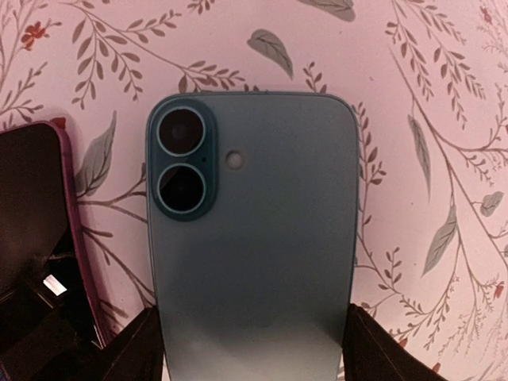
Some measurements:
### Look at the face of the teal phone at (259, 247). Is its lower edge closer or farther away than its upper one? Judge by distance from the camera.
farther away

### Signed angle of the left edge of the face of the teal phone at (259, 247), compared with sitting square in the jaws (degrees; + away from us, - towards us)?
-3

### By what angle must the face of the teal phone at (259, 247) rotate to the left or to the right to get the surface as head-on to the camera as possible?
turn it 5 degrees to the left

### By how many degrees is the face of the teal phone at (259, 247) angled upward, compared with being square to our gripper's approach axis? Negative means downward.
21

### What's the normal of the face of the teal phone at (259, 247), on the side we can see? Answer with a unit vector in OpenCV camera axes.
[0.06, 0.09, -0.99]

